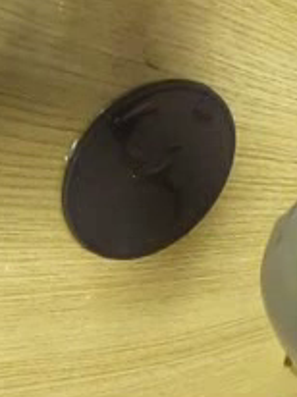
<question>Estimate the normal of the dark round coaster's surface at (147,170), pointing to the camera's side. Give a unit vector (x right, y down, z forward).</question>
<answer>[0.60, 0.45, -0.67]</answer>
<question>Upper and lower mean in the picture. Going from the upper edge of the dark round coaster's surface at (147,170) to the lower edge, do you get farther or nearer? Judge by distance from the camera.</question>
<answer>Farther</answer>
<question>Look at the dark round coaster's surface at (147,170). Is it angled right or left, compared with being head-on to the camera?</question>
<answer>Right</answer>
